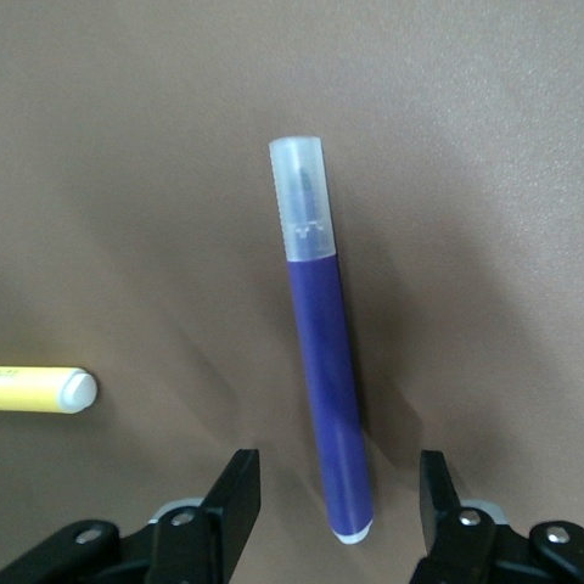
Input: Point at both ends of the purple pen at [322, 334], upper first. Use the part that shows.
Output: [293, 136] and [355, 543]
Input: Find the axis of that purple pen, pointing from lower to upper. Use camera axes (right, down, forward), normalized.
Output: (-0.15, -0.98, -0.14)
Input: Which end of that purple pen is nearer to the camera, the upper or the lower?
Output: upper
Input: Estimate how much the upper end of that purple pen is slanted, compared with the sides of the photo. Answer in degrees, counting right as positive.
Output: -9
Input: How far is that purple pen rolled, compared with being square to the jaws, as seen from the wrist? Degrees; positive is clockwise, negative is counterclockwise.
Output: -6
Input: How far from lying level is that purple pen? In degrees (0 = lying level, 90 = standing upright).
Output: 1 degree
